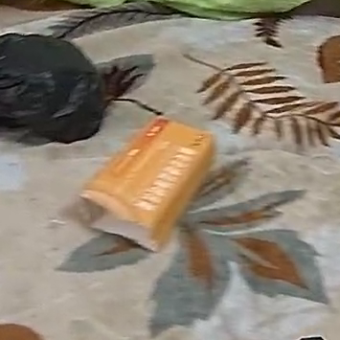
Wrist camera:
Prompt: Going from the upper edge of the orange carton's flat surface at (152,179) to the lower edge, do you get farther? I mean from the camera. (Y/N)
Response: N

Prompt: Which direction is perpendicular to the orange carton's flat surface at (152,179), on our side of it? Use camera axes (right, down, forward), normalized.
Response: x=0.17, y=-0.74, z=-0.65

